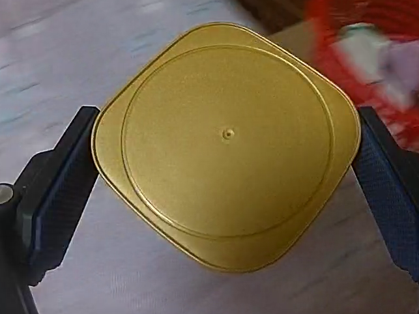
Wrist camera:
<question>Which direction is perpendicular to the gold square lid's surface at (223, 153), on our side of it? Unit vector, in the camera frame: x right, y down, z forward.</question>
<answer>[0.00, -0.33, -0.94]</answer>
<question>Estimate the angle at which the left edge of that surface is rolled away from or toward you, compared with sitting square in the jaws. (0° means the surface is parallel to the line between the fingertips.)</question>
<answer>Toward me by 1°.</answer>
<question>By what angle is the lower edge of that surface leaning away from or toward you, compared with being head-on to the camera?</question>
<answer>Toward me by 20°.</answer>
